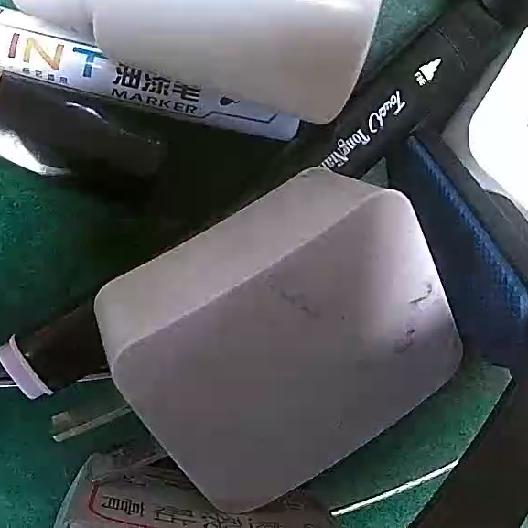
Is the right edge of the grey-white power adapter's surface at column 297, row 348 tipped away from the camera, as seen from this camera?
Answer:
yes
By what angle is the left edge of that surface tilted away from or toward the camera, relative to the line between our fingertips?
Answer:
toward the camera by 6°
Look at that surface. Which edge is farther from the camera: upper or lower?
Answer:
the lower edge
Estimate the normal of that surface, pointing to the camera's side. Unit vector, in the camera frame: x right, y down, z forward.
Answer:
[0.30, 0.17, -0.94]
